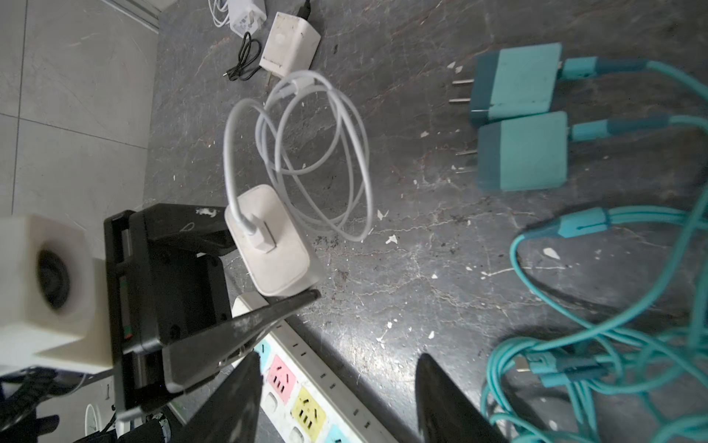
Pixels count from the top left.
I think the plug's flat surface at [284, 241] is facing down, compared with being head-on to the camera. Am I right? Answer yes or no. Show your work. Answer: Normal (right, down, forward): x=-0.03, y=-0.24, z=-0.97
Result: No.
